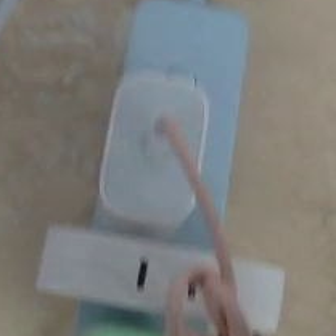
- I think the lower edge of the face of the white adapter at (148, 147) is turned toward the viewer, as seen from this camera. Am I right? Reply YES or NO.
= YES
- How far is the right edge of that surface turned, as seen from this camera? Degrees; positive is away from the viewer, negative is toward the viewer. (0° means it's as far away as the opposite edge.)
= 2
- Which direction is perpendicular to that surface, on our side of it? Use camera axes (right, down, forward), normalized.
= [0.06, -0.37, -0.93]
